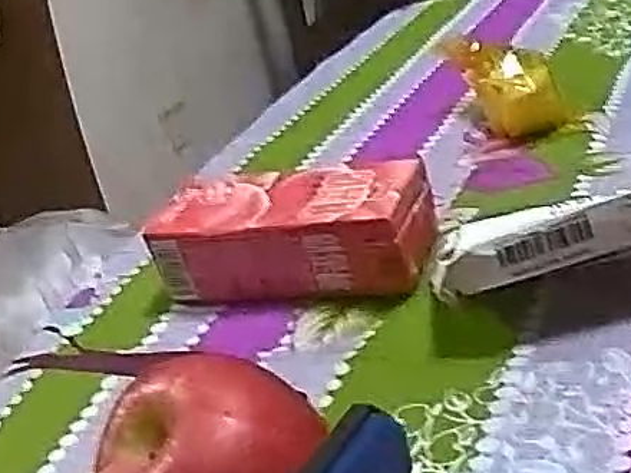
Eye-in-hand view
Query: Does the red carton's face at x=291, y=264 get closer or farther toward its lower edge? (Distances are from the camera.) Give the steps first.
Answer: Normal (right, down, forward): [-0.37, 0.46, -0.81]
Result: Farther.
